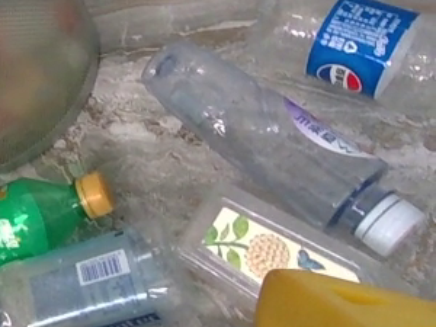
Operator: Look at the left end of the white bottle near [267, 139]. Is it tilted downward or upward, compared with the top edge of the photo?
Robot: up
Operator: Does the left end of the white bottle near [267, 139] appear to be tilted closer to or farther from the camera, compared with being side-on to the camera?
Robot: farther
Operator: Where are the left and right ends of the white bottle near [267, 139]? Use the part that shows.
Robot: [156, 54] and [402, 241]
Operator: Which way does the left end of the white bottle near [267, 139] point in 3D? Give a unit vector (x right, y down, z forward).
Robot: x=-0.70, y=-0.63, z=0.33
